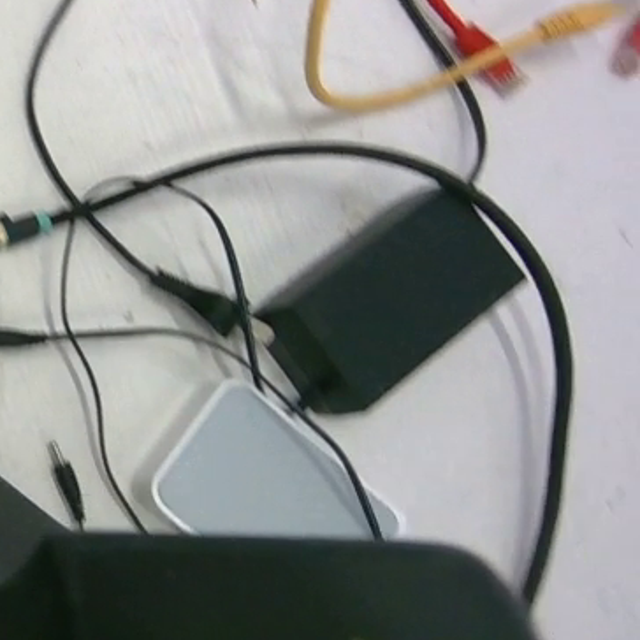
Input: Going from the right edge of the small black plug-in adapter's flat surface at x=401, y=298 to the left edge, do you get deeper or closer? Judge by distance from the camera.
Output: closer
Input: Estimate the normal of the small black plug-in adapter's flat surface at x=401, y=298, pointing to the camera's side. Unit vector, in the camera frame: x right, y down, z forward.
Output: (0.57, -0.16, -0.81)
